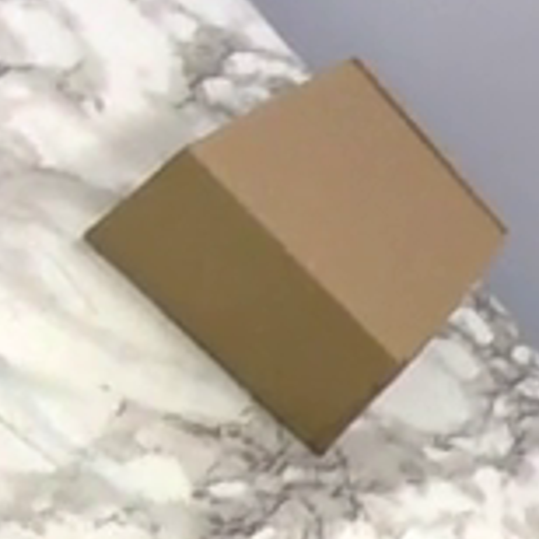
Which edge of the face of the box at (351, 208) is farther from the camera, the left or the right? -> right
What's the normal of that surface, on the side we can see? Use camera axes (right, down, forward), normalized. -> (0.66, -0.61, -0.45)
